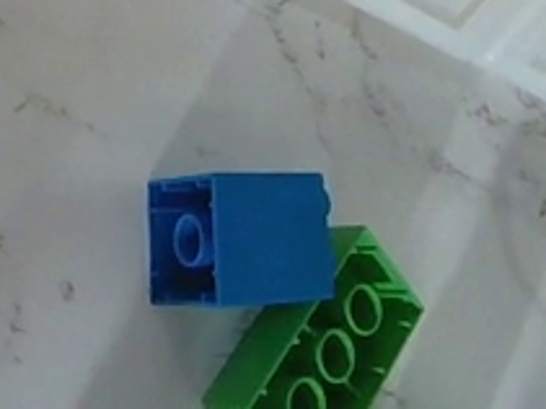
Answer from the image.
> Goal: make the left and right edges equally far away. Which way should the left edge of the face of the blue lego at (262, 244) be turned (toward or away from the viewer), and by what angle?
turn it away from the viewer by 39 degrees
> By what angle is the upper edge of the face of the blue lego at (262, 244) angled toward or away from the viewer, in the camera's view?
away by 2 degrees
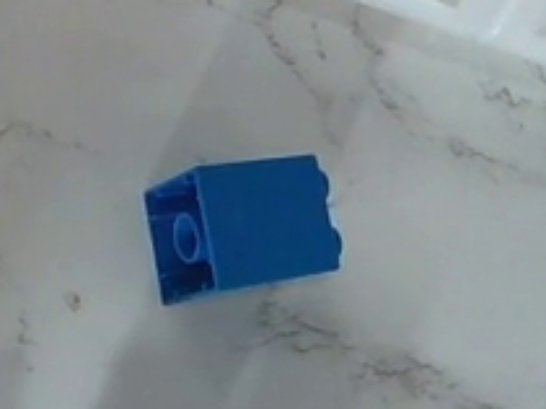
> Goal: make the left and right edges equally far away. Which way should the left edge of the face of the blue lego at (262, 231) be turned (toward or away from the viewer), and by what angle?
turn it away from the viewer by 31 degrees
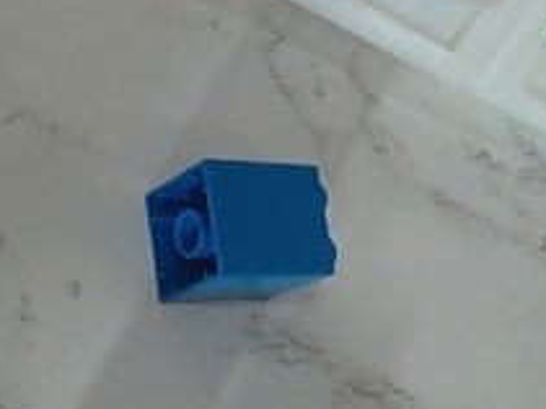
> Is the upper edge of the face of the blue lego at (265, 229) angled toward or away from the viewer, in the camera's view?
away
